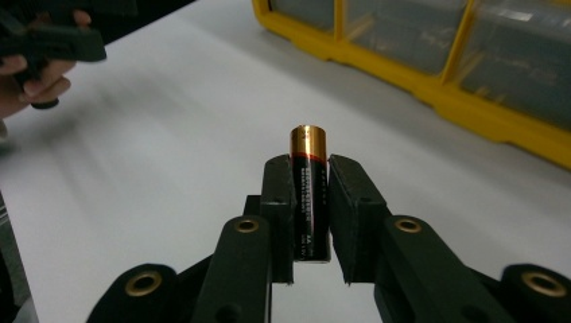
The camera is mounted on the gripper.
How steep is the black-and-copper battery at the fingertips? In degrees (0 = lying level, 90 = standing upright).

11°

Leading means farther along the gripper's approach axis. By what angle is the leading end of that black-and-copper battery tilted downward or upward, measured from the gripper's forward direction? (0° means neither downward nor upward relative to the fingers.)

upward by 45°

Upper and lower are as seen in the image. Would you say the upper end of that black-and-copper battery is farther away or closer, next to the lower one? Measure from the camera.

farther away

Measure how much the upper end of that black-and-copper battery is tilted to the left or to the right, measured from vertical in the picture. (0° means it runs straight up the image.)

to the left by 3°

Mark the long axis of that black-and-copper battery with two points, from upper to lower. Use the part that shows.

(306,125) and (313,261)

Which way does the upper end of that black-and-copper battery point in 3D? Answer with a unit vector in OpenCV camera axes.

[-0.01, -0.89, 0.45]

